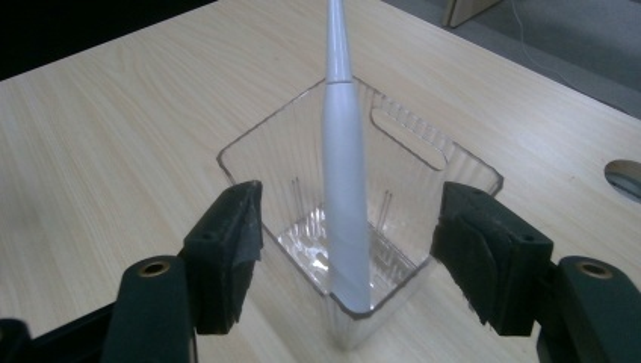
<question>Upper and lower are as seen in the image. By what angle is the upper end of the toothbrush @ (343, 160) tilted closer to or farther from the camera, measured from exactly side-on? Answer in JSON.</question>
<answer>{"direction": "closer", "degrees": 1}</answer>
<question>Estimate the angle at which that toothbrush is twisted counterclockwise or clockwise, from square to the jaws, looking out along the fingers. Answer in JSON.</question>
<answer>{"direction": "CCW", "degrees": 3}</answer>
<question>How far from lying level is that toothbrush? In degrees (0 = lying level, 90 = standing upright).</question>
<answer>41°</answer>
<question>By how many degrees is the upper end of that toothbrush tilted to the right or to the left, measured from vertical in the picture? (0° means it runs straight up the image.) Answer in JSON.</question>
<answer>{"direction": "left", "degrees": 2}</answer>
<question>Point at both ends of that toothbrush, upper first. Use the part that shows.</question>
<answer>(337, 0) and (349, 312)</answer>
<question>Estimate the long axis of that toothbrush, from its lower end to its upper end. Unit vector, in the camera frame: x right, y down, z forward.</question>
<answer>(-0.04, -1.00, -0.08)</answer>
